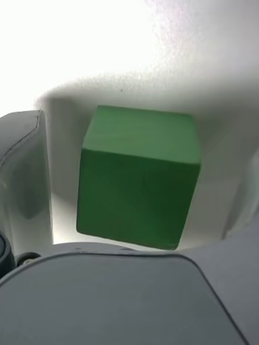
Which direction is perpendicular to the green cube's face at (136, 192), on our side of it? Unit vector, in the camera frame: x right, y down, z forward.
(-0.02, 0.45, -0.89)
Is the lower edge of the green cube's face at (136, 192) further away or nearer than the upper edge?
further away
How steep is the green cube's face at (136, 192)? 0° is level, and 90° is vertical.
7°
